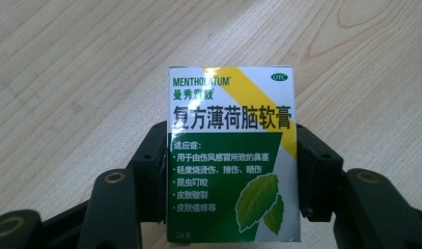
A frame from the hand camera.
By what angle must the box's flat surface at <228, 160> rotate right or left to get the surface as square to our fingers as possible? Turn it 1 deg right.
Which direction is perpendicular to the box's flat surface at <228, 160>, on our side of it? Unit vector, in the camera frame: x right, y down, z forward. x=0.02, y=-0.10, z=-0.99
